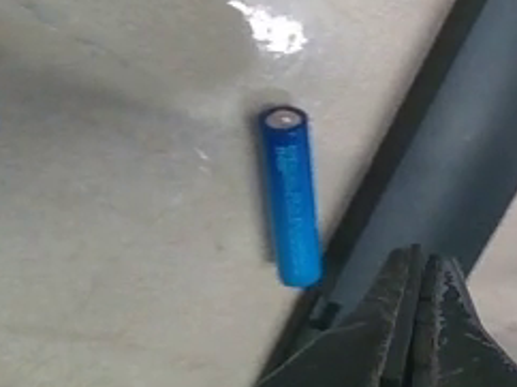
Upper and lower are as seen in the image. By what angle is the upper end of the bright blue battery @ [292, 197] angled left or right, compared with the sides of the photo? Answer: 6° left
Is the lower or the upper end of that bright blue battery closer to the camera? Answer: the upper end
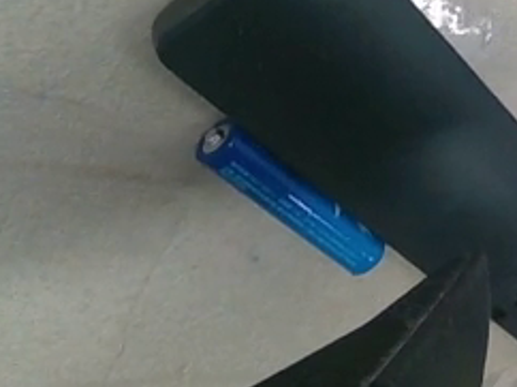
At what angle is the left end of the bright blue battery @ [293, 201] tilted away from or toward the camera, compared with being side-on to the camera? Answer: 26° toward the camera
